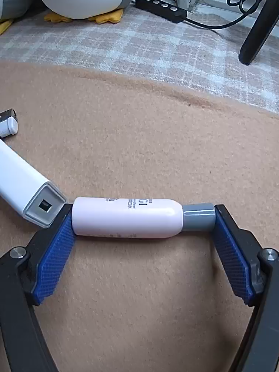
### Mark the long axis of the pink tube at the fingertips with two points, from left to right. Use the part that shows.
(71,215) and (184,220)

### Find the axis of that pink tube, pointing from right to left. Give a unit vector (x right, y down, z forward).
(-1.00, -0.03, 0.02)

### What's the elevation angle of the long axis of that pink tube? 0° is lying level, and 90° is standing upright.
1 degree

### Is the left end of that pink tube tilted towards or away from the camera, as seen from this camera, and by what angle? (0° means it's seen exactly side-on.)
away from the camera by 4 degrees

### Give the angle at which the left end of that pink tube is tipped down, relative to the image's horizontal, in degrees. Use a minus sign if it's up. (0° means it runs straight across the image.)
-3

